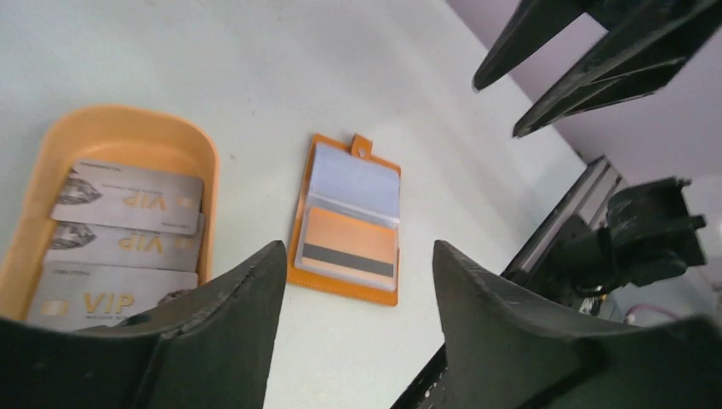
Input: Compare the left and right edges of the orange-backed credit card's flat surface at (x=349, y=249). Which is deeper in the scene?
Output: The right edge
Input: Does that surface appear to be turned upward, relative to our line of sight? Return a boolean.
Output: True
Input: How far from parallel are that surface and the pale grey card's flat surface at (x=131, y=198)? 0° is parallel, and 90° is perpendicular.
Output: 7 deg
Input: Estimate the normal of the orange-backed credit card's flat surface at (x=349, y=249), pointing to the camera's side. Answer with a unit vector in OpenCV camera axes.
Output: [0.42, -0.43, -0.80]
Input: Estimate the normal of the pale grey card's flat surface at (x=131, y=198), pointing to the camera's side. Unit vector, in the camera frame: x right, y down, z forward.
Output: [0.42, -0.54, -0.73]
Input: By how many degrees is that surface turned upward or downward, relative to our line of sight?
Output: 33 deg upward
